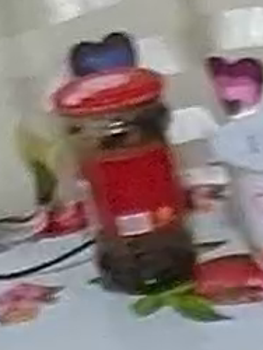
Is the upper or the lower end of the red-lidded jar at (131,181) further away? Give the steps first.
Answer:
Ends: lower (150,292); upper (110,71)
Axis, upper to lower (right, down, forward): x=0.15, y=0.92, z=0.37
Result: the lower end
